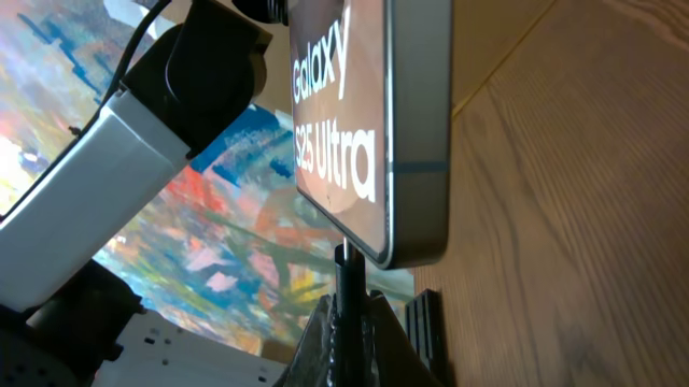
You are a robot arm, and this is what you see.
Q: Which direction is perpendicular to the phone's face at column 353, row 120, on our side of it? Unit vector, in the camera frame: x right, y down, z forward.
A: (-0.96, 0.06, -0.28)
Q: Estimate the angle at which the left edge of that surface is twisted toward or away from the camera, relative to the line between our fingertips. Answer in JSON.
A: {"direction": "away", "degrees": 73}
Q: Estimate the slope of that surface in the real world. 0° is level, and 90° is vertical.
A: 27 degrees
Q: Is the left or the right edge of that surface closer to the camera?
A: right
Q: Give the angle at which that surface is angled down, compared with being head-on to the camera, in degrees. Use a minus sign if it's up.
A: 1
